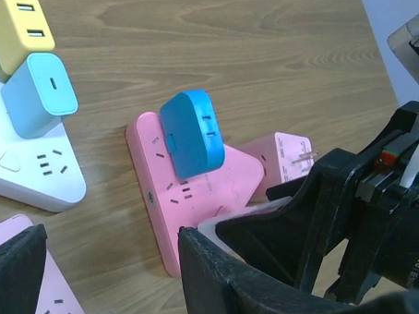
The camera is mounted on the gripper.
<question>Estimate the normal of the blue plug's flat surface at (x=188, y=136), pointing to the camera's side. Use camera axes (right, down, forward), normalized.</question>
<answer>x=-0.80, y=0.14, z=-0.59</answer>
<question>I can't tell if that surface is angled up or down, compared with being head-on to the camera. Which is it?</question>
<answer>Down.</answer>
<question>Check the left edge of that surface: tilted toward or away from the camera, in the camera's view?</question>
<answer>Away from the camera.</answer>
